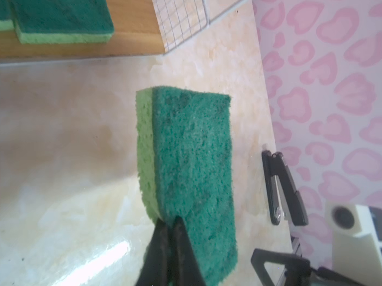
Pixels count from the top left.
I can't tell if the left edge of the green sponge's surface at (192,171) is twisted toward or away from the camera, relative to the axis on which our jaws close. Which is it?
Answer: Toward.
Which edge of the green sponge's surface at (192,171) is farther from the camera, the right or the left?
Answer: Right.
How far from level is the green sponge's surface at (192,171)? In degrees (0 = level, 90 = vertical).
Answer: 9 degrees.
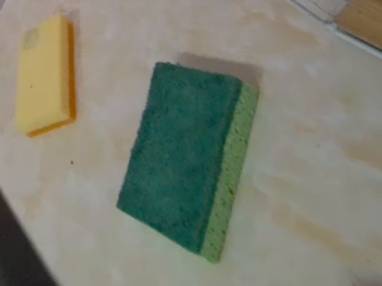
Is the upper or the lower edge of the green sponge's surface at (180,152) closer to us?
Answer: Lower.
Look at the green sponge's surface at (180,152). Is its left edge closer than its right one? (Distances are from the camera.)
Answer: No.
